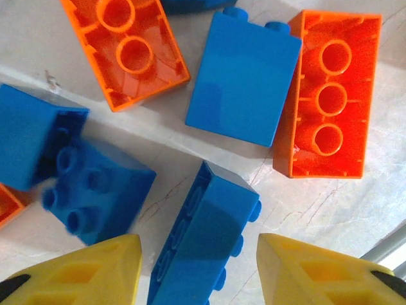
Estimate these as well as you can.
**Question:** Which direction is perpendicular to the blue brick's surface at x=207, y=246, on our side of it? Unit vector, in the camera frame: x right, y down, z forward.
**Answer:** x=0.08, y=0.15, z=-0.99

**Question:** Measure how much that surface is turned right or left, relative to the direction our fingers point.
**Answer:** 4 degrees right

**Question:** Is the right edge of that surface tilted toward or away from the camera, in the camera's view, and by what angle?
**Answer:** 6 degrees away from the camera

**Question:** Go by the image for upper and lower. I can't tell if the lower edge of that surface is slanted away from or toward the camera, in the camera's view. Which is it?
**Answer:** away from the camera

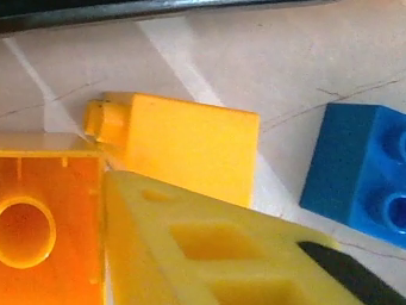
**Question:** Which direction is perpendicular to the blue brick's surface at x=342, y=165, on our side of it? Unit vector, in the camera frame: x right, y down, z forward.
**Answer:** x=-0.86, y=-0.27, z=-0.44

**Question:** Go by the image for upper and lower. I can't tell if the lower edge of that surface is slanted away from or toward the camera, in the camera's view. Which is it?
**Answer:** toward the camera

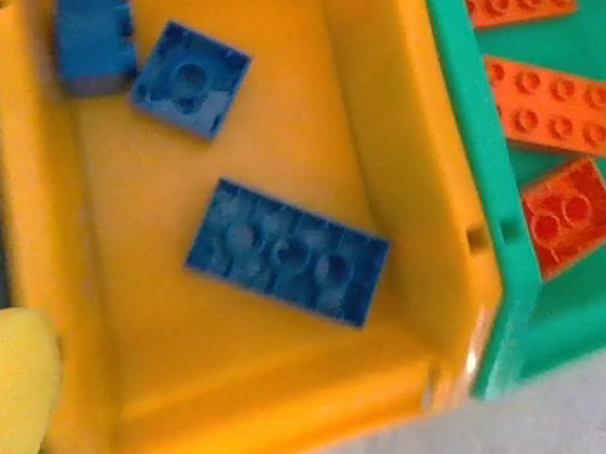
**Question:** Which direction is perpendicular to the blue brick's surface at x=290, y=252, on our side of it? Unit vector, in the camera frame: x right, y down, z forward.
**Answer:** x=0.14, y=-0.02, z=-0.99

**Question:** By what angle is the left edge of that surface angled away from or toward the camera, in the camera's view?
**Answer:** 7 degrees toward the camera

